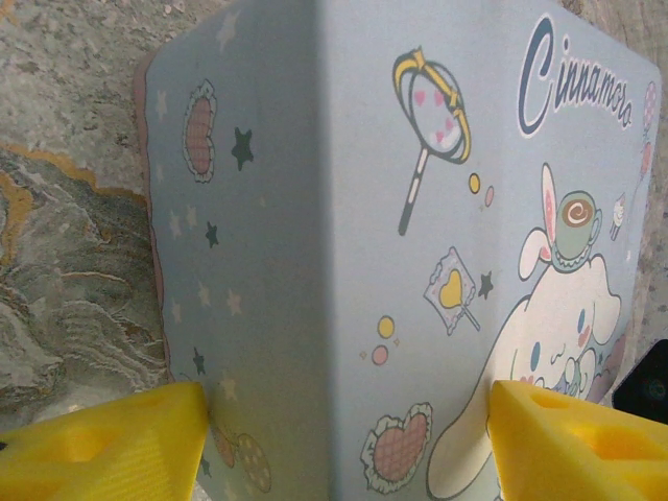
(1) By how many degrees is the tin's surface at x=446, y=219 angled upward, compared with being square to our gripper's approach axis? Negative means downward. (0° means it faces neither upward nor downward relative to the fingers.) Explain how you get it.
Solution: Normal (right, down, forward): [0.65, 0.15, -0.75]
Fingers: [0.01, -0.44, 0.90]
Result: 14
